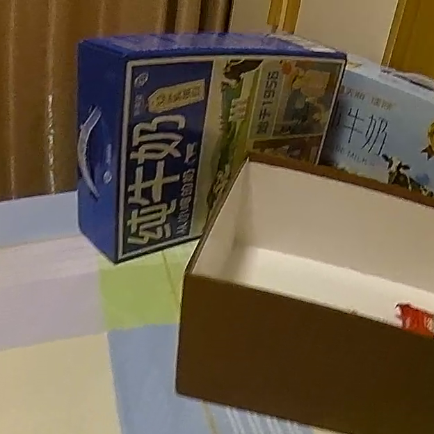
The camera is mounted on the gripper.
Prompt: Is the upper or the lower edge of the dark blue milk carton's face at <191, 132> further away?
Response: Lower.

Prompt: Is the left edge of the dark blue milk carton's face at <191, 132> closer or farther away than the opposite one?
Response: Closer.

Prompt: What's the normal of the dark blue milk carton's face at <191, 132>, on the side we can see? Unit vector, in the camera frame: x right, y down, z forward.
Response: x=0.59, y=0.46, z=-0.66

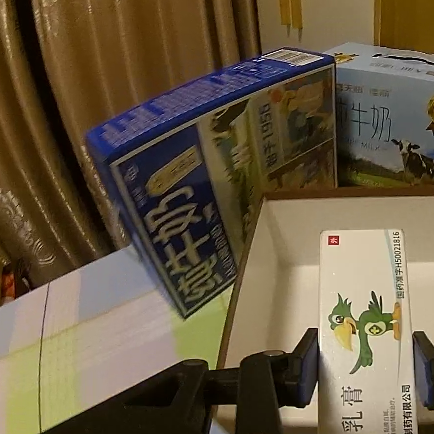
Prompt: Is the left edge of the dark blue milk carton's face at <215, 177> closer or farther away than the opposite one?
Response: Closer.

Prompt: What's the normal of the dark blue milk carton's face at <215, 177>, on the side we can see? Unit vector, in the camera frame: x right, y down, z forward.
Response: x=0.53, y=0.41, z=-0.74

